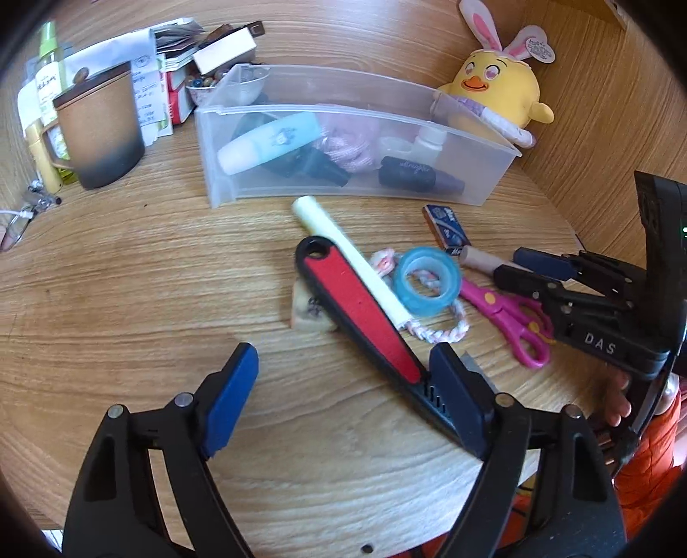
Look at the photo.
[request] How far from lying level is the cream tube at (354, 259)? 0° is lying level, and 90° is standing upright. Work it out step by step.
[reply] Ends: upper (299, 196); lower (407, 323)
Axis, lower to upper (right, down, forward): x=-0.58, y=-0.73, z=0.35
Up: x=0.17, y=-0.56, z=-0.81
Result: 2°
